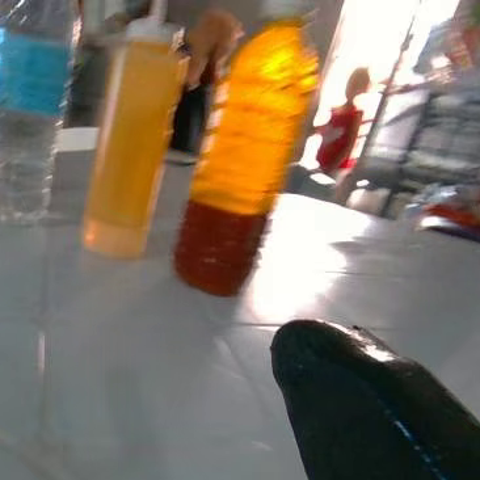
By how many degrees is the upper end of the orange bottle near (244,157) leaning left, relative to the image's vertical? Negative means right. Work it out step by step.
Ends: upper (301,0); lower (197,289)
Result: -20
